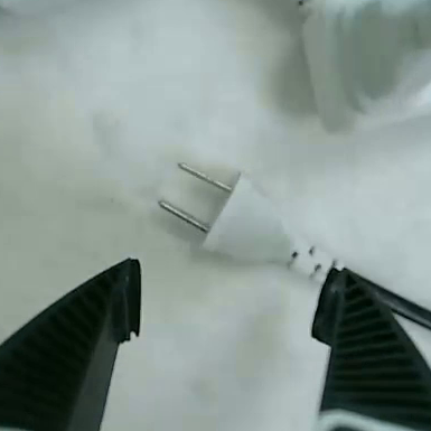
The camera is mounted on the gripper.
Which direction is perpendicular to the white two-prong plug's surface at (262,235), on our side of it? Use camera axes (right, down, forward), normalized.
[0.02, 0.20, -0.98]
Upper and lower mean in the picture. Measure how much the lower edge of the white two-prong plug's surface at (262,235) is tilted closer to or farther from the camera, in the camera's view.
14 degrees farther from the camera
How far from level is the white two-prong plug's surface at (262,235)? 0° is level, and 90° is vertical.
2 degrees
